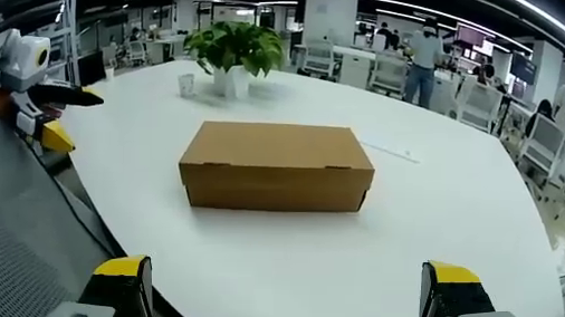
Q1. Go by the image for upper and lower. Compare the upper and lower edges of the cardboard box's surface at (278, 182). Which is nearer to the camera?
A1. Upper.

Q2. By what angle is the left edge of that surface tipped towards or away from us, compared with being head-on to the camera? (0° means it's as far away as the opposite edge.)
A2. 0 degrees.

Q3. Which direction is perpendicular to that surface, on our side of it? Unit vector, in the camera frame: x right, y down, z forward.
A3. x=0.02, y=0.55, z=-0.84

